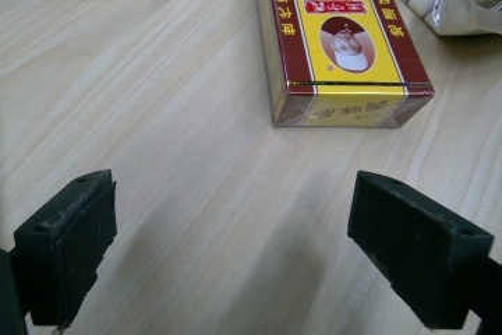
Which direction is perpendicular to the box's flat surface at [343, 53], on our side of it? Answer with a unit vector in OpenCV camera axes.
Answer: (0.14, -0.41, -0.90)
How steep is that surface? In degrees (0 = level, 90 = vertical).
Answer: 2 deg.
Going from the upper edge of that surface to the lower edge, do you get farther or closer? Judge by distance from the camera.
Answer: Closer.
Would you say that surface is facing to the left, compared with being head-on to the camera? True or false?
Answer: False.
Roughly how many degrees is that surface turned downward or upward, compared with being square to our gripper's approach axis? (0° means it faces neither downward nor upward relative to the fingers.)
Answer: Up by 41 deg.
